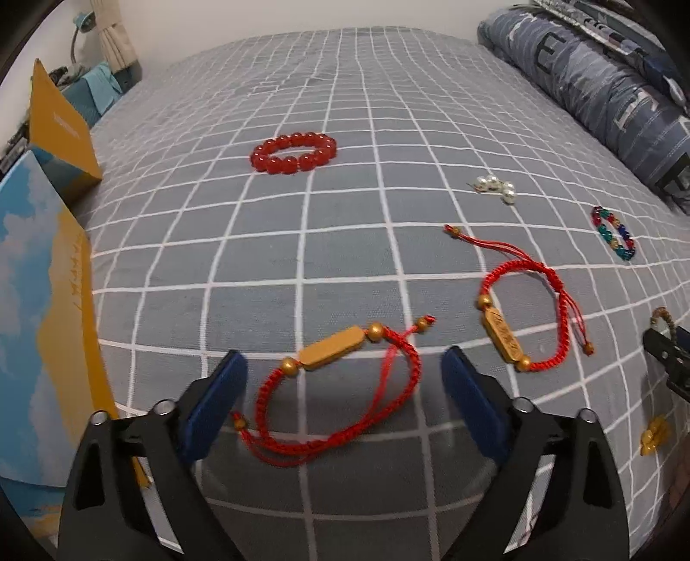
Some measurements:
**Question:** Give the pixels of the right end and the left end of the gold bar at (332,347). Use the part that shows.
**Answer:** (364,331) and (300,363)

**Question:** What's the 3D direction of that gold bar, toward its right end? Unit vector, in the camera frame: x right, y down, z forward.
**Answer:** (0.88, -0.42, 0.19)

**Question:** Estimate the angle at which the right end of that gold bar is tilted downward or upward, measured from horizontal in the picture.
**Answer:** Up by 27 degrees

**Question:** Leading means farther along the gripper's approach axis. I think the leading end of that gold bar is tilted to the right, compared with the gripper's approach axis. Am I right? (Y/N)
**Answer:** Y

